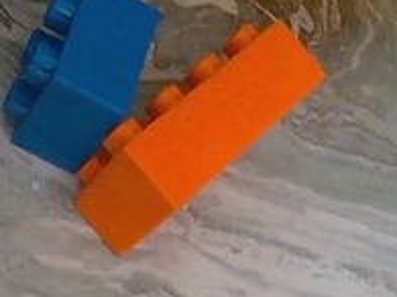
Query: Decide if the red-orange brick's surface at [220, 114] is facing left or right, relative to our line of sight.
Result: right
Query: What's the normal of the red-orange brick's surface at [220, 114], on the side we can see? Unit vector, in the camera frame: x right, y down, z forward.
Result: x=0.51, y=-0.42, z=-0.75
